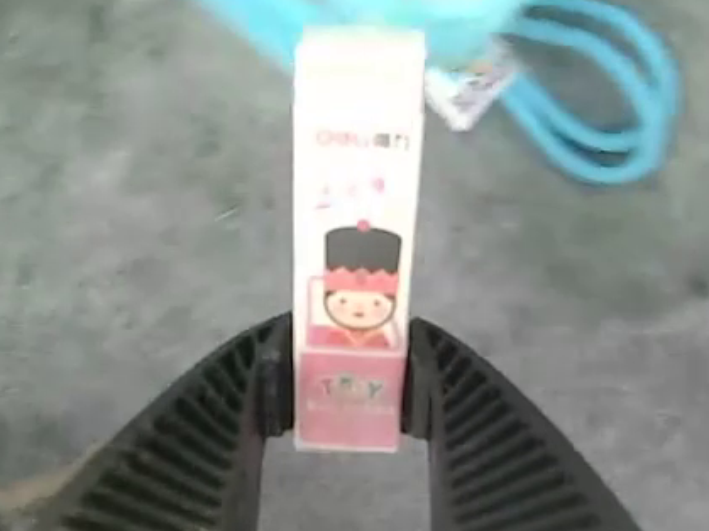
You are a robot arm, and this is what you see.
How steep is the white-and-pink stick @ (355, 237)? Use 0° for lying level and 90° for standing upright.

13°

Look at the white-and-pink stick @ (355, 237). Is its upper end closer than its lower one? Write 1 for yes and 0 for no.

1

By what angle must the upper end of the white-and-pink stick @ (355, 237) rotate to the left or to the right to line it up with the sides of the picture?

turn it to the left by 1°

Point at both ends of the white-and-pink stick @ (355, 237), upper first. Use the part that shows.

(360, 28) and (349, 450)

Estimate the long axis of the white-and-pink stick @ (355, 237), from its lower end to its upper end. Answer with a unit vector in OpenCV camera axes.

(0.02, -0.89, -0.46)

